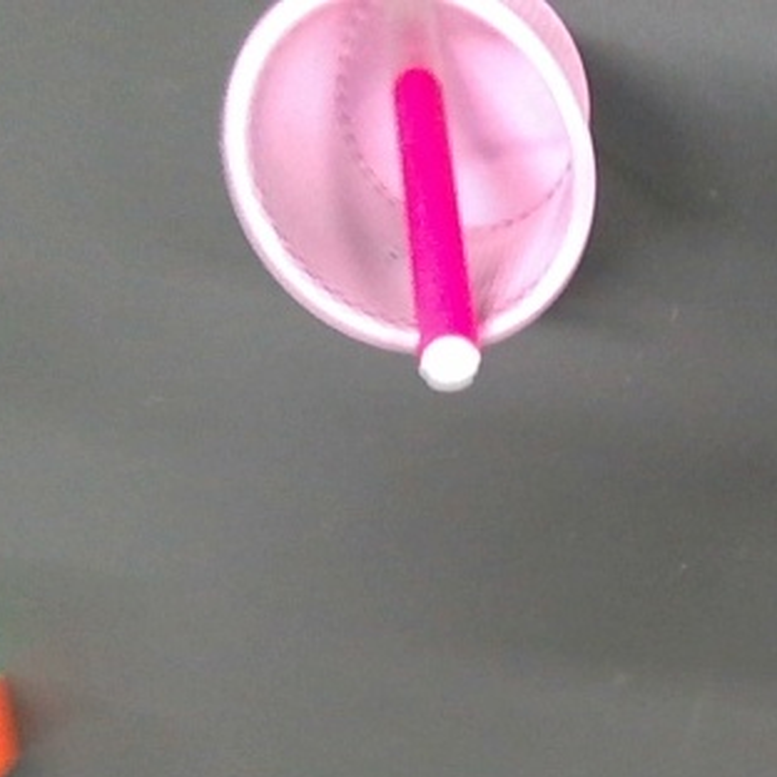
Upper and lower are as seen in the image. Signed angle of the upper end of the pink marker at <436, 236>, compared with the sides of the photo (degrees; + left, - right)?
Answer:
7
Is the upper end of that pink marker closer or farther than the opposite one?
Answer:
Farther.
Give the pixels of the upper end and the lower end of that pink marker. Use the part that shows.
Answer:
<416, 65> and <454, 390>
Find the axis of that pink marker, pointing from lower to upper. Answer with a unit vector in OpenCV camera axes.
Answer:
(-0.06, -0.84, 0.54)
